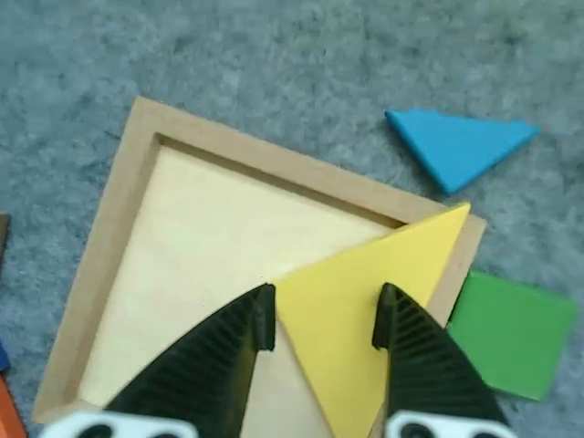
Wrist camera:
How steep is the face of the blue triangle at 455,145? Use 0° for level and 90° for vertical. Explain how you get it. Normal (right, down, forward): [-0.12, 0.00, -0.99]
Up: [-0.10, 0.01, -1.00]
Result: 1 degree
